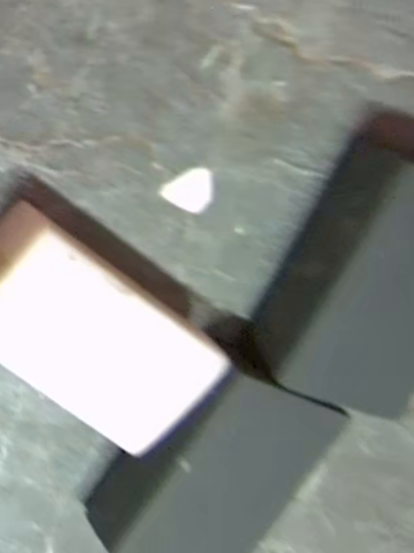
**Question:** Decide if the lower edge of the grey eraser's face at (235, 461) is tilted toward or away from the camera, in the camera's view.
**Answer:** away

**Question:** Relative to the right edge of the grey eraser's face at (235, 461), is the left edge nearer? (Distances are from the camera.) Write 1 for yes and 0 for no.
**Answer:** 1

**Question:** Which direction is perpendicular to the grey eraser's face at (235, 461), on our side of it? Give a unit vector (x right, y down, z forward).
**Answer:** (0.56, 0.54, -0.63)

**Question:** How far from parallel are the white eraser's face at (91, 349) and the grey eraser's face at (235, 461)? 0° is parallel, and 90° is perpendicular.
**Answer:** 0°

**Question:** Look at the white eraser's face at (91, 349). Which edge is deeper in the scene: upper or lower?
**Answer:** lower

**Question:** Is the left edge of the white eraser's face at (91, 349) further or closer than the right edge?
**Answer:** closer

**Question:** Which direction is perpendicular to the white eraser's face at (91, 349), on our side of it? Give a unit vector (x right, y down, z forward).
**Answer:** (0.56, 0.53, -0.64)

